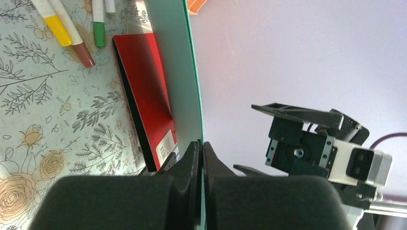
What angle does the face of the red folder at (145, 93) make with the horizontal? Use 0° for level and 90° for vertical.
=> 9°
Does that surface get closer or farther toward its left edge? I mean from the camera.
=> closer
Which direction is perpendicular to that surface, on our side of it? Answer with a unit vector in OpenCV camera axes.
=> (0.96, -0.11, -0.26)
